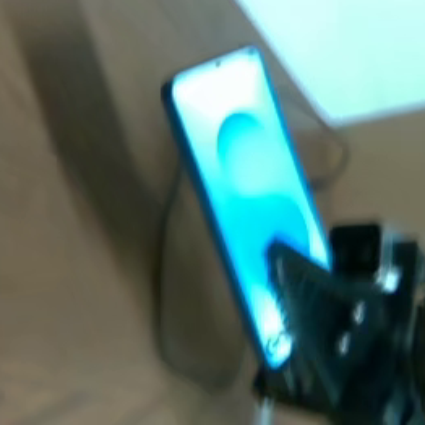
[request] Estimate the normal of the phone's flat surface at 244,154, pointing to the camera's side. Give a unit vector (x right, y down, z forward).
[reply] (0.59, 0.05, -0.80)
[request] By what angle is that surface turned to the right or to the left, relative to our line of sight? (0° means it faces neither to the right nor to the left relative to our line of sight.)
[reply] Right by 40°
